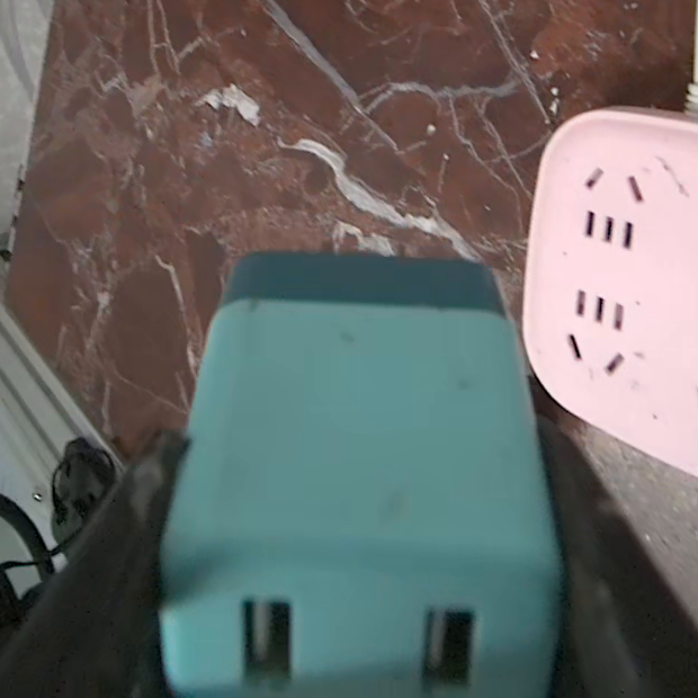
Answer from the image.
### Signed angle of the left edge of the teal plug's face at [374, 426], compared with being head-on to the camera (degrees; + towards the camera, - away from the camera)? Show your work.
Normal (right, down, forward): (0.04, -0.71, -0.70)
Result: 5

